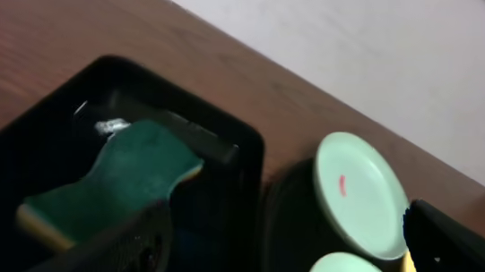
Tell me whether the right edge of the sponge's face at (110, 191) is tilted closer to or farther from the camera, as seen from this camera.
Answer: farther
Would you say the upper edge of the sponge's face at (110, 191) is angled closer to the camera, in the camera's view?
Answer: no
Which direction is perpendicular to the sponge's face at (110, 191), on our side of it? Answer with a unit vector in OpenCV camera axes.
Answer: (0.48, -0.58, -0.65)
